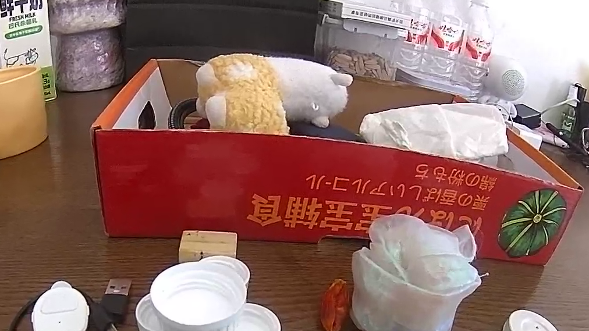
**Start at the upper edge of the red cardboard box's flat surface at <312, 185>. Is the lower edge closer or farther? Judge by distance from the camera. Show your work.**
Normal (right, down, forward): [0.13, 0.45, -0.88]
Result: farther

